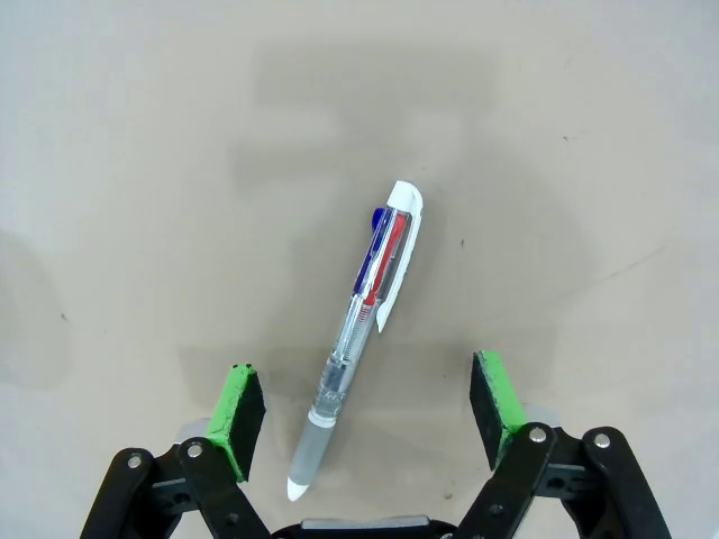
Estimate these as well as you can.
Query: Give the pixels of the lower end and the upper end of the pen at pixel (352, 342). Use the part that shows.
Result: (288, 499) and (413, 185)
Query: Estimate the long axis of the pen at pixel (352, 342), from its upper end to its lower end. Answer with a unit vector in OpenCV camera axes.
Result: (-0.34, 0.90, 0.27)
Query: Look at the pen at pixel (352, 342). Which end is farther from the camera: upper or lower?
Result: The lower end
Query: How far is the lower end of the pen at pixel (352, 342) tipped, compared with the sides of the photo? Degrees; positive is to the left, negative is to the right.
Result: 22
